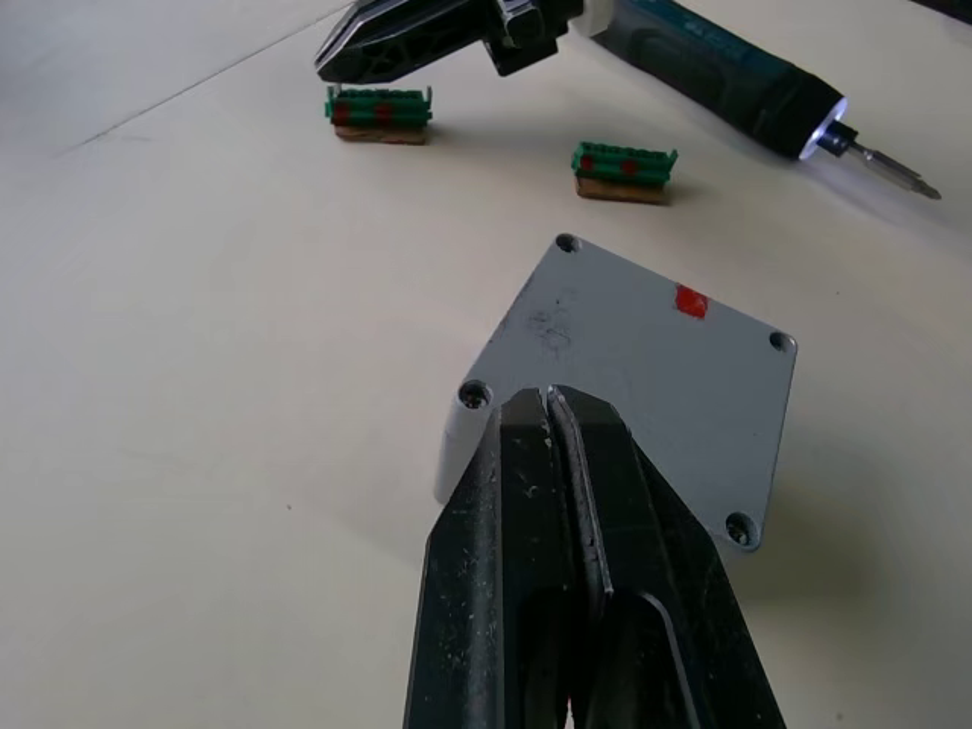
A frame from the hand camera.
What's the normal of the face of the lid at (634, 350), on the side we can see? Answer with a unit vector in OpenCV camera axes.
[0.16, -0.55, -0.82]
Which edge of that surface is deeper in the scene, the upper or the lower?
the upper edge
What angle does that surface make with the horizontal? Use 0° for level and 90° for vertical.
0°
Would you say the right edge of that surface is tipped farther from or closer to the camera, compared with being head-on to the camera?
farther from the camera
